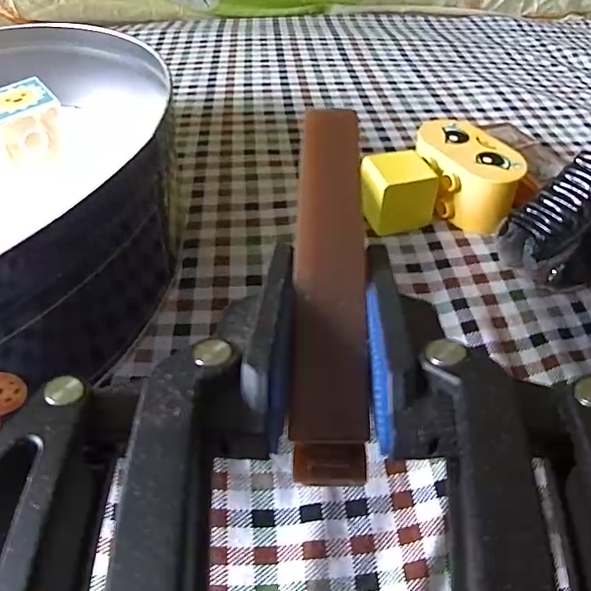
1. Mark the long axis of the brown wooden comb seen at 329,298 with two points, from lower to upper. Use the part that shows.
329,484 and 330,109
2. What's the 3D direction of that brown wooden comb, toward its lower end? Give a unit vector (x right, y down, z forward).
x=-0.04, y=0.94, z=-0.35
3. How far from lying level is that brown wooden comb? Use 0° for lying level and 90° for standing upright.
21 deg.
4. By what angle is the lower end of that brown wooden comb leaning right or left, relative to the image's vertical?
0 deg.
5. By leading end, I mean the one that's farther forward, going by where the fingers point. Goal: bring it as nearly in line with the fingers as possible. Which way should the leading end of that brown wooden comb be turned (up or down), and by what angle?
Turn it 36 deg down.
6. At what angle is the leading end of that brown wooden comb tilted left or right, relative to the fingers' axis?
0 deg.
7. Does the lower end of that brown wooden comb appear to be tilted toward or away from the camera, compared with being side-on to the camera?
Toward.
